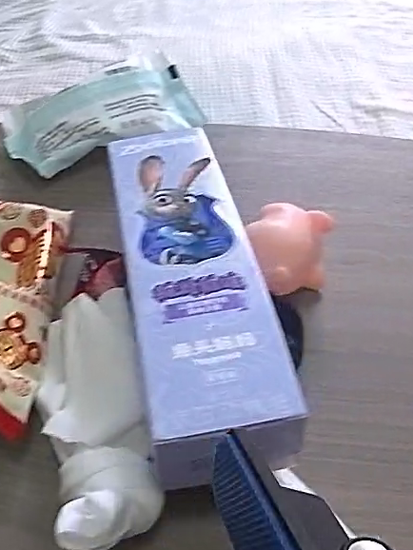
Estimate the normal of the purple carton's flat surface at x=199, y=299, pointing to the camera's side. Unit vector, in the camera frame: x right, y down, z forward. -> x=-0.03, y=-0.70, z=-0.71
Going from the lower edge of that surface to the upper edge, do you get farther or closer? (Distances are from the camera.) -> farther
